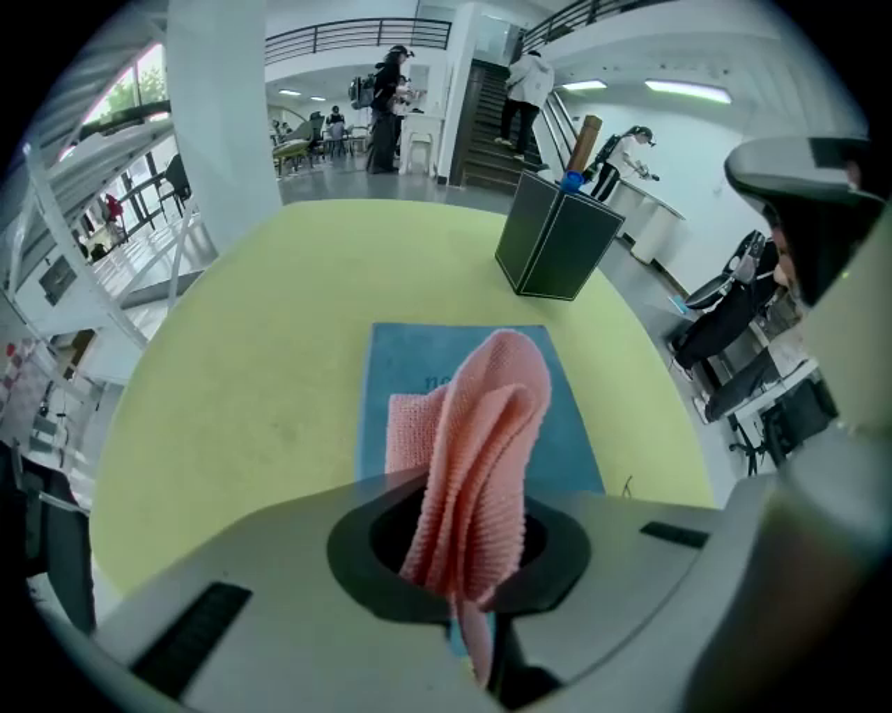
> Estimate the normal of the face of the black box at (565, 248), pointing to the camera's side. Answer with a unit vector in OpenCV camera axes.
[0.10, 0.81, -0.57]
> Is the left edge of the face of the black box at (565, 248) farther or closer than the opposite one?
Closer
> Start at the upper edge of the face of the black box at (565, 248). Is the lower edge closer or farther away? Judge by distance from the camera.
Farther away
